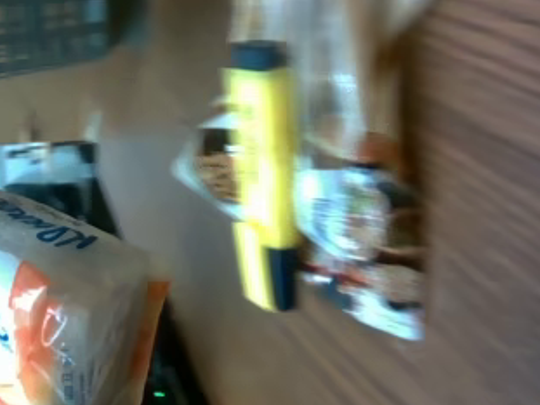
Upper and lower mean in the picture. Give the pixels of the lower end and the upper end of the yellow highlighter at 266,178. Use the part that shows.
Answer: 271,310 and 259,39
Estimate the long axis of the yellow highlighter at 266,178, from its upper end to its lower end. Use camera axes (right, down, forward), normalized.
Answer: x=0.05, y=0.93, z=0.37
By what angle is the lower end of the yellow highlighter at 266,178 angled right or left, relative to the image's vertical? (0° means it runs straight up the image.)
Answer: 2° right
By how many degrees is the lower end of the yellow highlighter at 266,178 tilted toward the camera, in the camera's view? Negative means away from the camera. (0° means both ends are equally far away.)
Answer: -20
